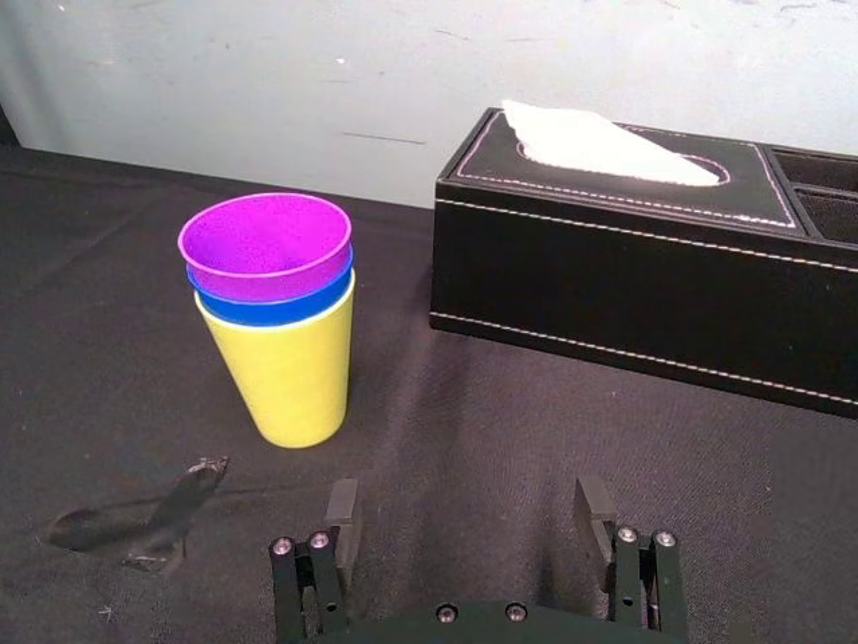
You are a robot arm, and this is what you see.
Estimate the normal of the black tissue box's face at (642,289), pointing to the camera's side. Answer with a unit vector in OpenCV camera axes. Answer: [-0.30, 0.61, -0.73]
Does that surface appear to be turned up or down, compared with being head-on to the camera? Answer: down
